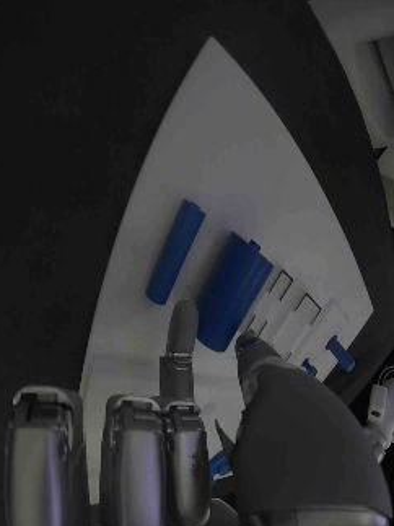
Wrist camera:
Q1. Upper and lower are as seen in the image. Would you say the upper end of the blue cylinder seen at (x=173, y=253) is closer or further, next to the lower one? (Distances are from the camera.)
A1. closer

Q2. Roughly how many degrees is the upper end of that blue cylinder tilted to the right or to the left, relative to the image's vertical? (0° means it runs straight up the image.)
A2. to the right by 23 degrees

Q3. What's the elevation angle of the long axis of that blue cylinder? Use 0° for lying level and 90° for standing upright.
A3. 1 degree

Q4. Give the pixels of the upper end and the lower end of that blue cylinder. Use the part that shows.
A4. (x=195, y=205) and (x=154, y=301)

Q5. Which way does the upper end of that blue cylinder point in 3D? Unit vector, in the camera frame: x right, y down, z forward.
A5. x=0.49, y=-0.86, z=-0.16

